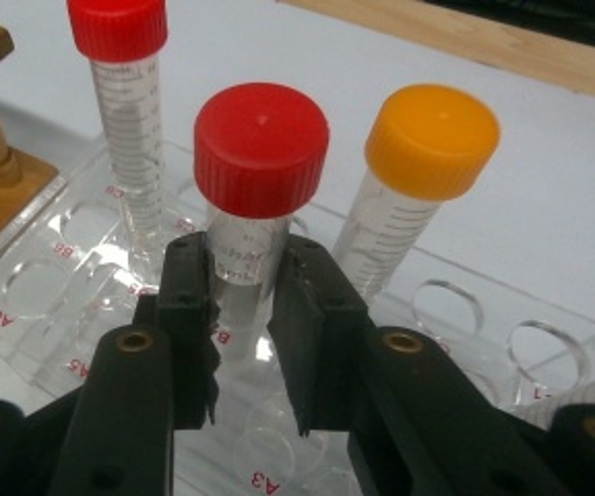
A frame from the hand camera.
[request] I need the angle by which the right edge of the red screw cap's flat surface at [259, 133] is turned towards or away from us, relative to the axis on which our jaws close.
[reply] towards us by 4°
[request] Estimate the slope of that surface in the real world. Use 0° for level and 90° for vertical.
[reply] 4°
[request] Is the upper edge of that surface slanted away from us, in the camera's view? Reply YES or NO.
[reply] YES
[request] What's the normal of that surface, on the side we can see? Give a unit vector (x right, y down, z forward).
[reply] [0.12, -0.53, -0.84]
